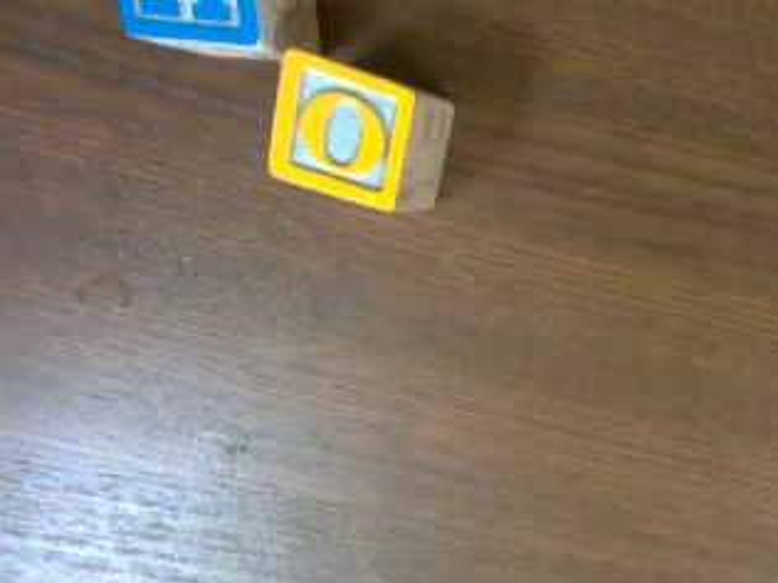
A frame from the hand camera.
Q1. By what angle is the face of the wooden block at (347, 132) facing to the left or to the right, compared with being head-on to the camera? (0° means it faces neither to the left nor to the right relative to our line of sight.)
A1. 24 deg left

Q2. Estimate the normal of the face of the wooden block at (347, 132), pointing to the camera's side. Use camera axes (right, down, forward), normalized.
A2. [-0.38, 0.15, -0.91]

